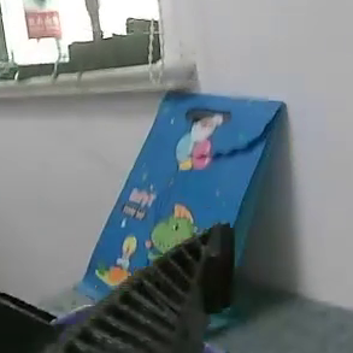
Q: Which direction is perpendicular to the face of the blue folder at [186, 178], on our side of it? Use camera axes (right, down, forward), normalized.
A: [-0.69, -0.33, -0.65]
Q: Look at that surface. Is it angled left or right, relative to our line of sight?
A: left
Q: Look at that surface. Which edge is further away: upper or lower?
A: upper
